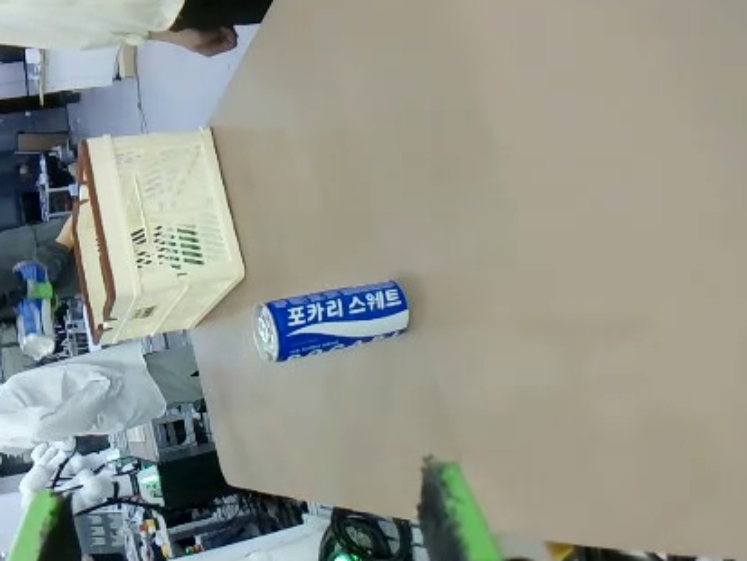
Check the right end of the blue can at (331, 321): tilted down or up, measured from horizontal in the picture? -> up
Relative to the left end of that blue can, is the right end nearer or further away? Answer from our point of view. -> further away
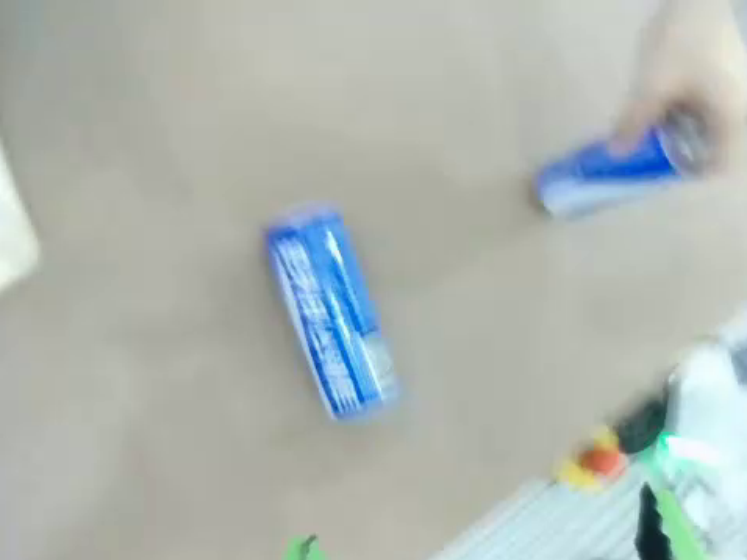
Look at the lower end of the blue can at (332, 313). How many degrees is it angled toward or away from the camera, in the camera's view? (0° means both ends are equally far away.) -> 2° away
